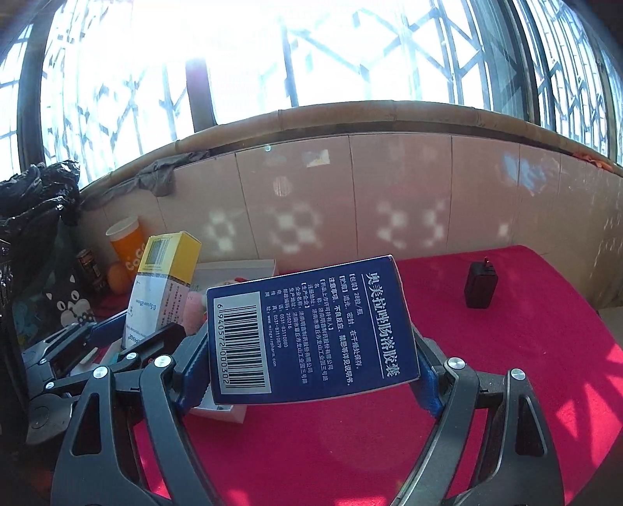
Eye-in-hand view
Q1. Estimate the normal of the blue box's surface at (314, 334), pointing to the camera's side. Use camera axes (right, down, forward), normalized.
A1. x=-0.13, y=-0.44, z=-0.89

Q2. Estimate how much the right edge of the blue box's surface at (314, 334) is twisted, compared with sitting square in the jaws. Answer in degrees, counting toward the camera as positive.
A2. 8

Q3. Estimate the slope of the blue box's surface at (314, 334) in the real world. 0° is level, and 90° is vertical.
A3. 34°

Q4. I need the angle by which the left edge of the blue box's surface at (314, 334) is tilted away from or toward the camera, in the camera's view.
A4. Away by 7°

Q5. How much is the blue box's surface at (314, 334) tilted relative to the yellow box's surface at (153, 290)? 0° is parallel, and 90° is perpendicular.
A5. 14°

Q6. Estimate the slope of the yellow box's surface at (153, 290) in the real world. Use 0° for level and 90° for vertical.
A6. 36°

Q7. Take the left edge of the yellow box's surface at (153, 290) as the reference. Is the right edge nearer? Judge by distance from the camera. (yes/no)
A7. Yes

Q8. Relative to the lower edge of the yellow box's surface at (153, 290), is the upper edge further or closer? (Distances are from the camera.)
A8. Further

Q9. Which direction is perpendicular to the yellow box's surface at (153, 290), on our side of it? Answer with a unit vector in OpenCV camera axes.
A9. x=-0.36, y=-0.40, z=-0.84

